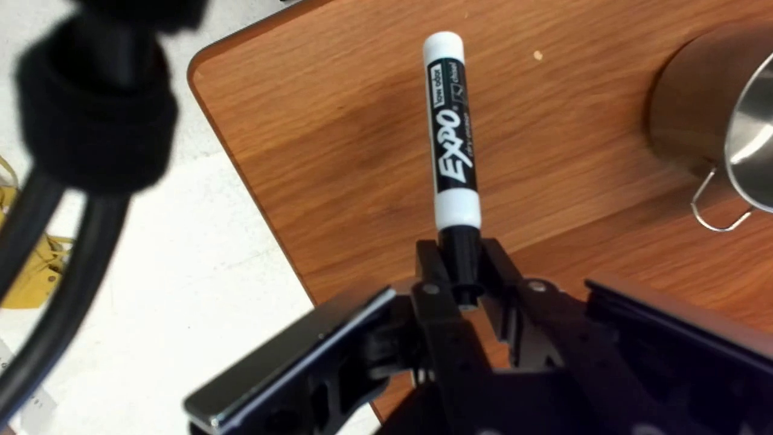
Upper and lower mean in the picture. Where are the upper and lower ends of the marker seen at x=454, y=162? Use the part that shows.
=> x=445, y=31 and x=463, y=284
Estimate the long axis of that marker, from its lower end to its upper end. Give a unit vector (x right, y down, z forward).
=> x=-0.01, y=-0.94, z=0.34
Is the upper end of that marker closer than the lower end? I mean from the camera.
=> Nope
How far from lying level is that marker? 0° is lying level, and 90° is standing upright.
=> 42 degrees
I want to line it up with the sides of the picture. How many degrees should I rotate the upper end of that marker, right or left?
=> Turn it 4 degrees right
